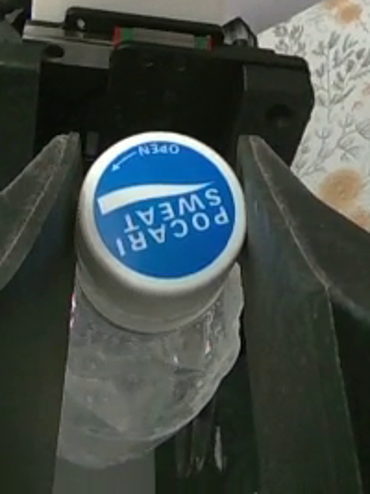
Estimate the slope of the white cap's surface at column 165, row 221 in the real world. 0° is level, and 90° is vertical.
44°

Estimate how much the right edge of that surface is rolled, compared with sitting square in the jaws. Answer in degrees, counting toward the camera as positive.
-7

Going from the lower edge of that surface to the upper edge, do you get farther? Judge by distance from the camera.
yes

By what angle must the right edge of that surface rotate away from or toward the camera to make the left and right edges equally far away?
turn it toward the camera by 7°

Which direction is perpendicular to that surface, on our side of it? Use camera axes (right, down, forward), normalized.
x=0.13, y=-0.38, z=-0.92

